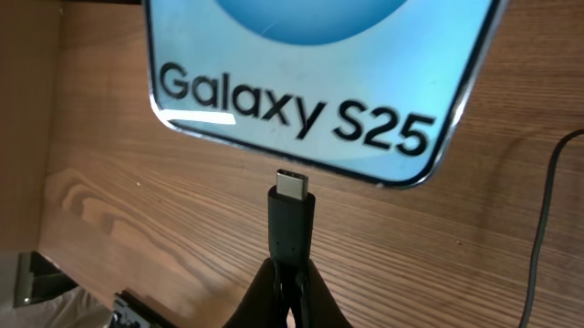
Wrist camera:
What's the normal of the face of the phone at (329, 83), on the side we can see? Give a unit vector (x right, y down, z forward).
x=-0.30, y=0.31, z=-0.90
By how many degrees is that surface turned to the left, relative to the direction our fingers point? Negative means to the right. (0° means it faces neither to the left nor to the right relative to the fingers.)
18
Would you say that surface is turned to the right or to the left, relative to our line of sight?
Left
